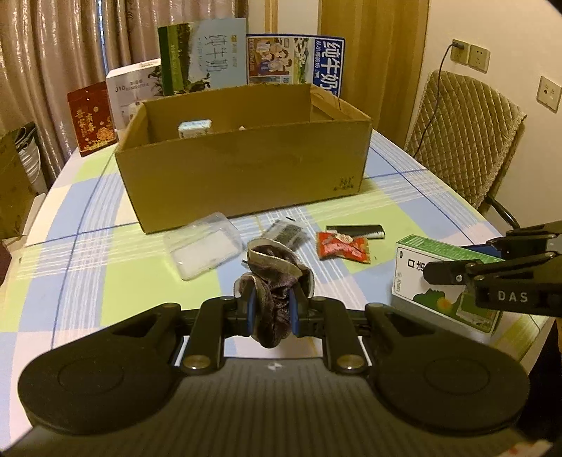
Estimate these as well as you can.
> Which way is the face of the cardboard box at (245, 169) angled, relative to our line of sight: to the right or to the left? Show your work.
Normal (right, down, forward): x=0.31, y=0.68, z=-0.67
Result: right
